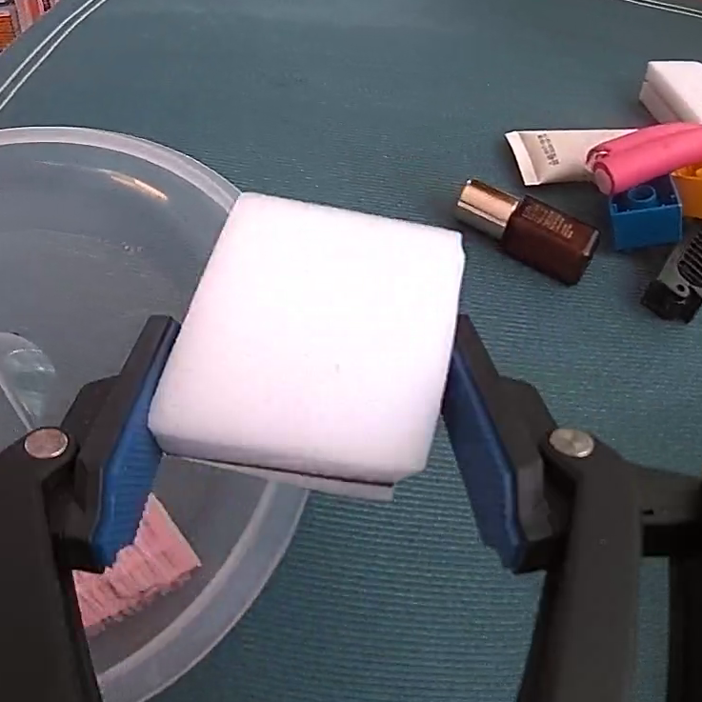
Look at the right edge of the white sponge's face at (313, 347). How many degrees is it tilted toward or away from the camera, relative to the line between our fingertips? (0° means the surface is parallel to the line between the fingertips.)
away by 1 degree

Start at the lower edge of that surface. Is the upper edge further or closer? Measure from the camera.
further

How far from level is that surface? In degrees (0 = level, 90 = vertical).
10 degrees

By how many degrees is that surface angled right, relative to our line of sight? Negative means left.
3

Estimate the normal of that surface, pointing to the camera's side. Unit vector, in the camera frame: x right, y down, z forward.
x=0.10, y=-0.39, z=-0.92

